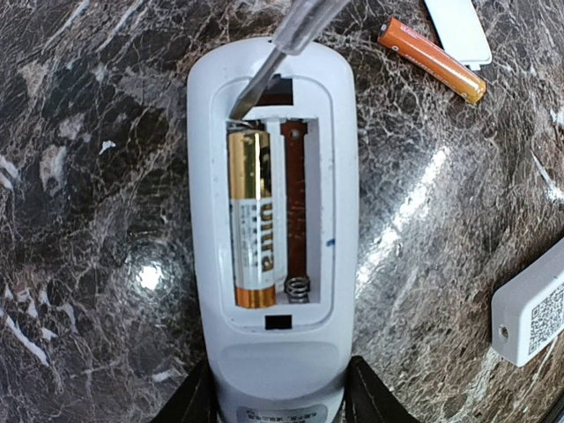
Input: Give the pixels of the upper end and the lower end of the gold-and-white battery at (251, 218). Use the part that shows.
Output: (248, 129) and (256, 308)
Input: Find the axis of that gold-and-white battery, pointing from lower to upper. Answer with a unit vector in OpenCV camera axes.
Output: (-0.03, -0.99, -0.14)
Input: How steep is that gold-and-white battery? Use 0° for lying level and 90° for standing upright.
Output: 2°
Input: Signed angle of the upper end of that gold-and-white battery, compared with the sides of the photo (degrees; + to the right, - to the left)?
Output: -3
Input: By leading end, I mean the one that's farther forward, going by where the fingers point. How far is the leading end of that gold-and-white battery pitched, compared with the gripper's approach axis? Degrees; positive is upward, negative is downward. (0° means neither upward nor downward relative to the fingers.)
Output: 75
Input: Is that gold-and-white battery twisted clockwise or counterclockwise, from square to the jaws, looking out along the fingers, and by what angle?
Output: counterclockwise by 1°
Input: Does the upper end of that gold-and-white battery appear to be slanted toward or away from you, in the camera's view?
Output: toward me
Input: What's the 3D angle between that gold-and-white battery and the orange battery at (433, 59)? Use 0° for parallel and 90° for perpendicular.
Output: 64°
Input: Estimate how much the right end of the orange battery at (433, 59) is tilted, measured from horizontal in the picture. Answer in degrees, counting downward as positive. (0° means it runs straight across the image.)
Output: 36
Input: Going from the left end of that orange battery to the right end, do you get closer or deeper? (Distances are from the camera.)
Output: deeper
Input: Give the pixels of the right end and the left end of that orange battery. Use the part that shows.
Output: (481, 97) and (382, 26)
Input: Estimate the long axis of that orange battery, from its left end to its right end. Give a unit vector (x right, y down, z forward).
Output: (0.90, 0.39, 0.17)
